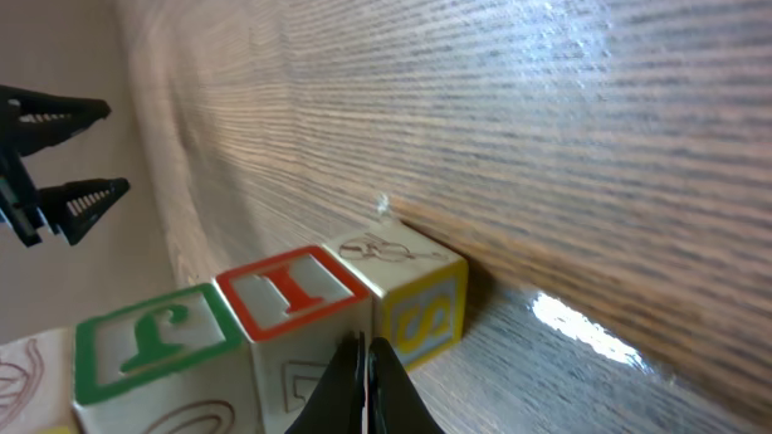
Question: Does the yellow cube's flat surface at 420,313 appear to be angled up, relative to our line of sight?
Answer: no

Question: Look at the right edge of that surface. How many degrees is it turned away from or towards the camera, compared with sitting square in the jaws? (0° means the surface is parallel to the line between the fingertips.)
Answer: away by 33 degrees

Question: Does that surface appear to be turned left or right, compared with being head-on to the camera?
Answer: right

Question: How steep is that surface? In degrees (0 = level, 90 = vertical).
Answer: 87 degrees

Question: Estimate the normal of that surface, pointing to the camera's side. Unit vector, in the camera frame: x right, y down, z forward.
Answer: x=0.57, y=0.34, z=-0.74

